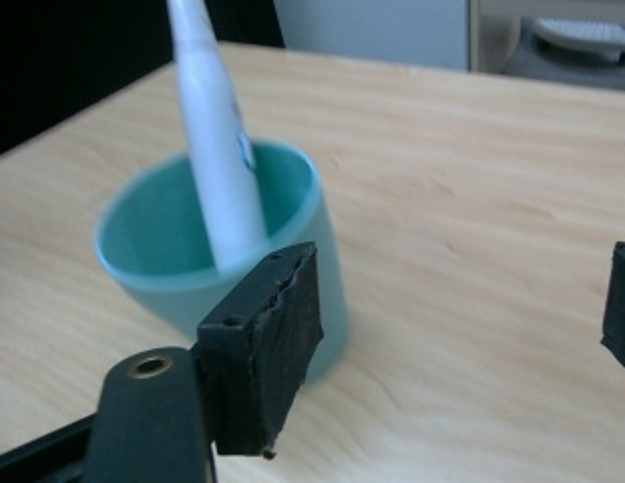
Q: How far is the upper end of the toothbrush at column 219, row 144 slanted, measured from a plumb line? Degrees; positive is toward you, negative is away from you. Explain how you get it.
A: Ends: upper column 188, row 0; lower column 246, row 268
Axis, lower to upper (right, down, forward): x=-0.18, y=-0.97, z=-0.14
Up: x=-0.25, y=-0.70, z=-0.67
Result: -33
